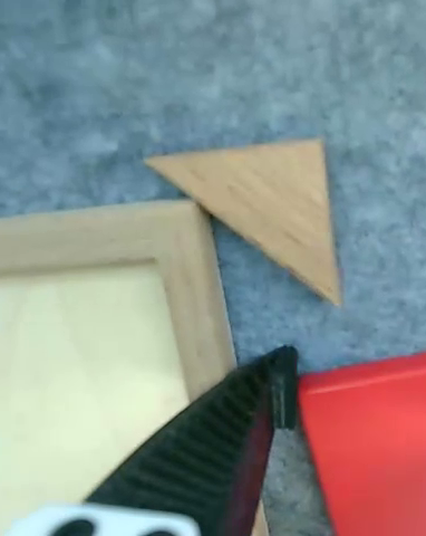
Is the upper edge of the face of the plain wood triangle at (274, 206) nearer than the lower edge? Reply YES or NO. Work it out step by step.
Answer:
Normal (right, down, forward): [-0.23, 0.30, -0.93]
Result: YES
